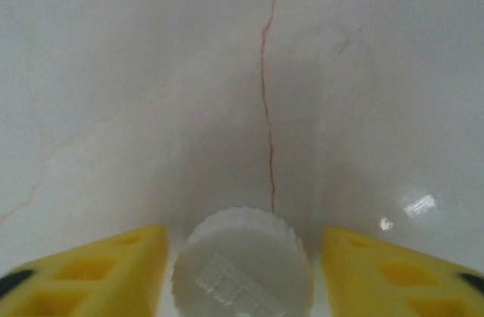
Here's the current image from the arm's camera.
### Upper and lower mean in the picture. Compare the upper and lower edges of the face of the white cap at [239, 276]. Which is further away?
the lower edge

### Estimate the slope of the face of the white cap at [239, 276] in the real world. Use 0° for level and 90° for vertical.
2°

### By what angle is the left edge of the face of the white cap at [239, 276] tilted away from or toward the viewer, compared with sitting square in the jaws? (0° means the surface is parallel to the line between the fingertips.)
3° away from the viewer

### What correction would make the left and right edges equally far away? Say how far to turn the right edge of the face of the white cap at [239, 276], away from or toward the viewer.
turn it 5° away from the viewer

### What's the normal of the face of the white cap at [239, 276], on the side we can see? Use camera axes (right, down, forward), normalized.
[-0.06, 0.18, -0.98]

